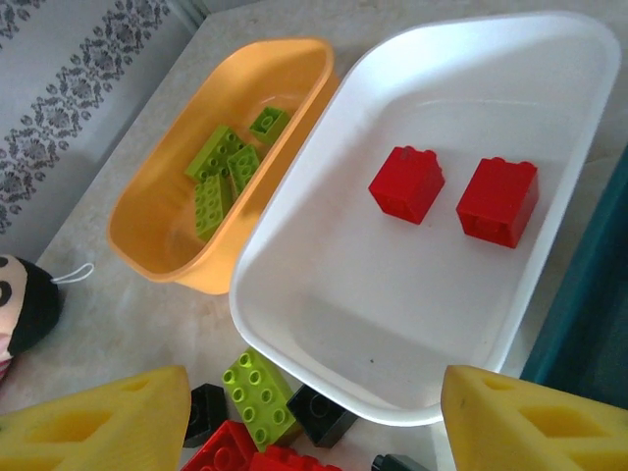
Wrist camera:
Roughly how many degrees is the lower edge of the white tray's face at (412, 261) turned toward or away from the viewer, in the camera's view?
Toward by 24 degrees
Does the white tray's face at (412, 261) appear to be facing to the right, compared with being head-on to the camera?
No
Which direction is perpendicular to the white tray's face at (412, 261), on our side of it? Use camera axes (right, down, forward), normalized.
[-0.48, -0.45, -0.76]
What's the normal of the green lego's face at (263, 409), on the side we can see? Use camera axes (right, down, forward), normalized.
[-0.45, -0.49, -0.75]
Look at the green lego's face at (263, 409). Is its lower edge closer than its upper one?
Yes
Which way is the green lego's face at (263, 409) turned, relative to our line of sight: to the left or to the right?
Left
